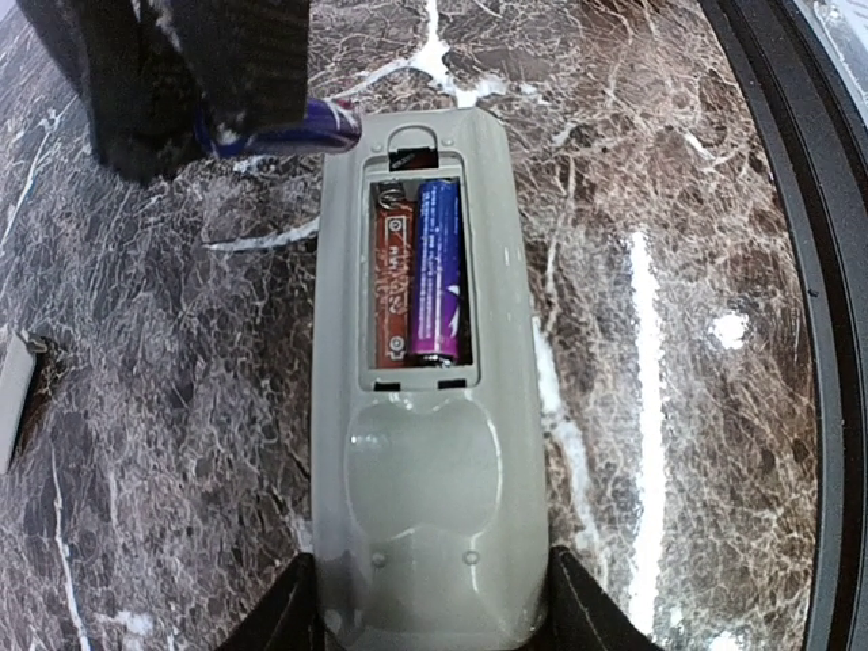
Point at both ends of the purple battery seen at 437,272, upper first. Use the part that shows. 438,179 and 436,364
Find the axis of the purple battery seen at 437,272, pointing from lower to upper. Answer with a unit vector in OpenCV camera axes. x=0.02, y=-0.96, z=0.29
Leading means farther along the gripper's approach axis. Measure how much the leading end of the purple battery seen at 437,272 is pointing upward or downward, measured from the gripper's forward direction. 49° up
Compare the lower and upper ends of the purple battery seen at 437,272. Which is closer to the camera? lower
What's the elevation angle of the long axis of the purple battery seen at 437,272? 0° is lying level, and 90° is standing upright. 0°
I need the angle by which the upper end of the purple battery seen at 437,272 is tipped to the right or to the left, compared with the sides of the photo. 1° right
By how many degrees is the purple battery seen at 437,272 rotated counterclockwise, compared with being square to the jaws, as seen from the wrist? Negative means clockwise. -3
